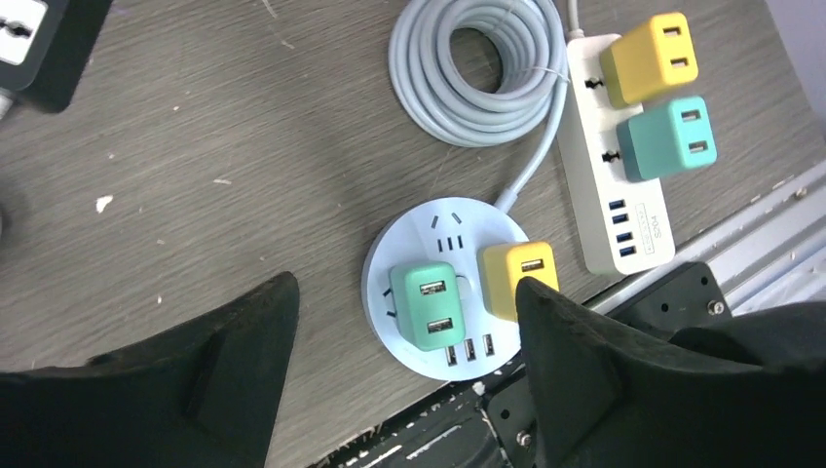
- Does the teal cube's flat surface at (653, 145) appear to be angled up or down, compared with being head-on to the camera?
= Down
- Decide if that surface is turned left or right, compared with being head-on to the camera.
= Left
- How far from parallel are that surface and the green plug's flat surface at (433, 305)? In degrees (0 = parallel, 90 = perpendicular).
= 90 degrees
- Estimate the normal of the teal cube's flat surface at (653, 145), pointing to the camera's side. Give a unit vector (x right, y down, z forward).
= [-0.95, 0.21, -0.24]
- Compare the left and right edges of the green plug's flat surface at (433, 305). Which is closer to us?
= Left
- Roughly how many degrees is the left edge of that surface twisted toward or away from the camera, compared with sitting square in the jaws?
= 13 degrees toward
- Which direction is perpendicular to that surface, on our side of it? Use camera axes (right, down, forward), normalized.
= [0.23, -0.04, -0.97]
